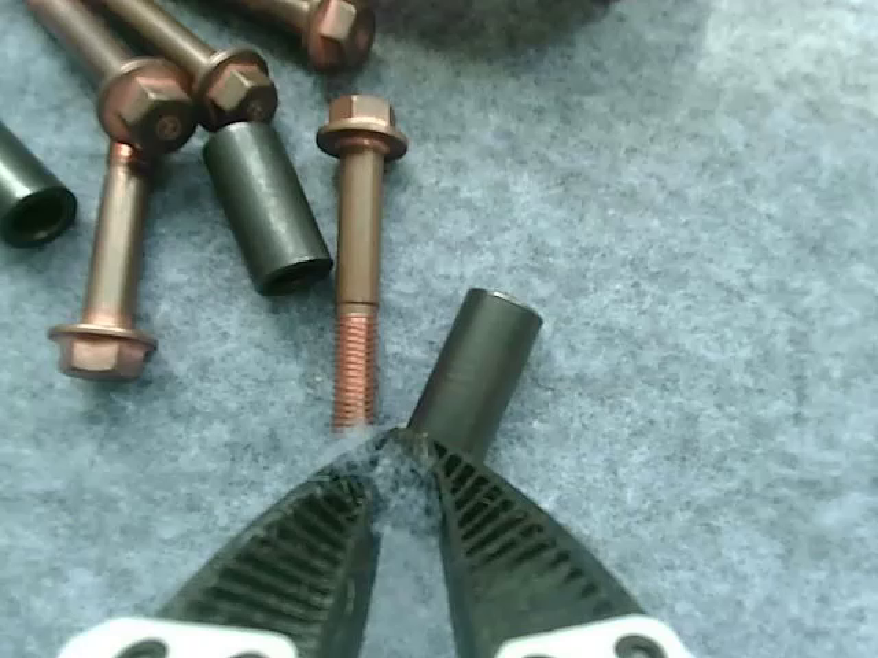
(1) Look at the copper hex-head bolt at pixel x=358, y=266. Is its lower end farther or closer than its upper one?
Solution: closer
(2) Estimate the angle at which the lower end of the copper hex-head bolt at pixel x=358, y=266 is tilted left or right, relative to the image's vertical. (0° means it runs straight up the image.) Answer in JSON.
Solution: {"direction": "left", "degrees": 2}
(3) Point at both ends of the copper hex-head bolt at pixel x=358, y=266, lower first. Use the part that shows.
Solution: x=351, y=428 and x=364, y=95
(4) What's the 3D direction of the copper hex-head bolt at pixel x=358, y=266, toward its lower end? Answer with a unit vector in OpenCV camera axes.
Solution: x=-0.03, y=1.00, z=-0.08
